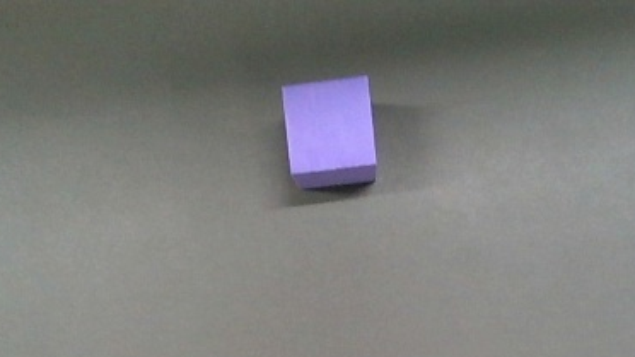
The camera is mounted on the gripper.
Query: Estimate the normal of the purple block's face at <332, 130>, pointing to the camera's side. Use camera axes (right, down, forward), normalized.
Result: [-0.03, -0.15, -0.99]
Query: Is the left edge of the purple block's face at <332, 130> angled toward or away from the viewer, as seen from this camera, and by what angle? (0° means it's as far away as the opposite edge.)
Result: Away by 1°.
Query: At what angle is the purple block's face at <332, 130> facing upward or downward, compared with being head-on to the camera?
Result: Up by 12°.
